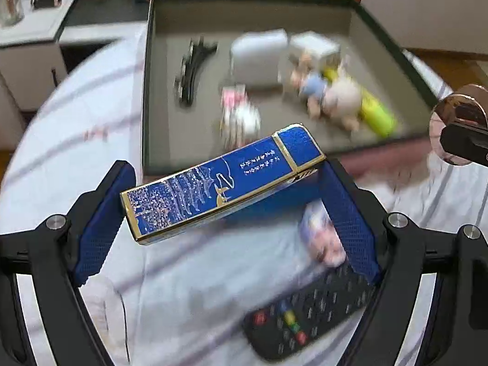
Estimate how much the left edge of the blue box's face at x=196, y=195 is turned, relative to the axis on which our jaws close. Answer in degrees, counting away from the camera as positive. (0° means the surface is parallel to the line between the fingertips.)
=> -5
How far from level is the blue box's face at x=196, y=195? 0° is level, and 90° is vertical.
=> 7°
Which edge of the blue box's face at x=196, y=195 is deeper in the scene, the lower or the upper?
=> upper
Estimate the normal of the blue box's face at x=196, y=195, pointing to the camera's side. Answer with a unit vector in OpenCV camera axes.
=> [0.16, -0.32, -0.93]
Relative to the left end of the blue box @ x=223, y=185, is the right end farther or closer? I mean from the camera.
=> farther
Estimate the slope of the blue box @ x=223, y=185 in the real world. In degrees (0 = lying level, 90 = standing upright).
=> 4°
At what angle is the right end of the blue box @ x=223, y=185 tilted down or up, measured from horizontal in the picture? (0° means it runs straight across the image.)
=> up by 23°
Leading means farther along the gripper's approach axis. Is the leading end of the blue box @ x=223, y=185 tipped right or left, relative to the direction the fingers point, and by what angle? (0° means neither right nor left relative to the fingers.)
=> right by 67°
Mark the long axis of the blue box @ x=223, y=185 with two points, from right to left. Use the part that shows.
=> x=317, y=141 and x=126, y=221
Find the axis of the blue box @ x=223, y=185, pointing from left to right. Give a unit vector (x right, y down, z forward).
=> [0.88, -0.40, 0.27]
